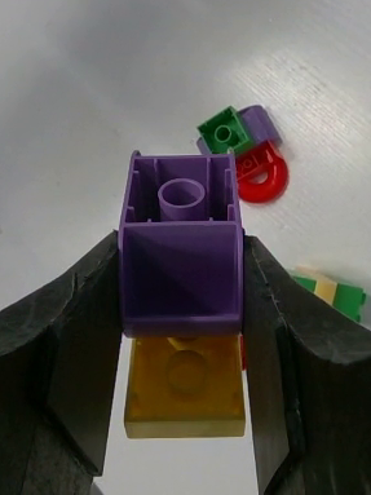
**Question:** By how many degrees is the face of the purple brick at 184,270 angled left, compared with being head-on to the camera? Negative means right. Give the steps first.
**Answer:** Normal (right, down, forward): [-0.03, 0.24, -0.97]
Result: 2

